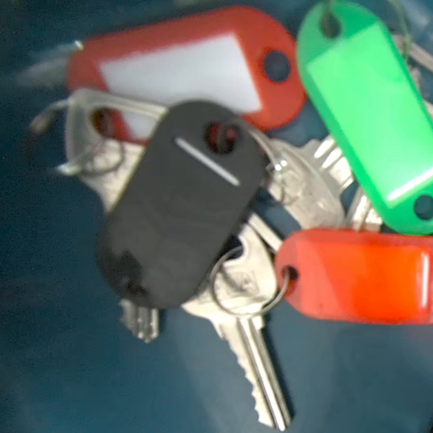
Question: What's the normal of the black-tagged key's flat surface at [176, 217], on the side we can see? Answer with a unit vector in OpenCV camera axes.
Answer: [-0.49, 0.10, -0.87]

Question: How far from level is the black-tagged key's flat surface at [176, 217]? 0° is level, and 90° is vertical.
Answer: 2 degrees

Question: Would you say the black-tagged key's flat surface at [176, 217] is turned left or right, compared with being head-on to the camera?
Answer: left

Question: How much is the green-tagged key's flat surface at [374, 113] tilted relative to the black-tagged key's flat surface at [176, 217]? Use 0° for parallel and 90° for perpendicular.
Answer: 3 degrees

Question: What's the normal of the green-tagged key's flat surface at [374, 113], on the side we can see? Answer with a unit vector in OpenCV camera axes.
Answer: [-0.44, 0.12, -0.89]

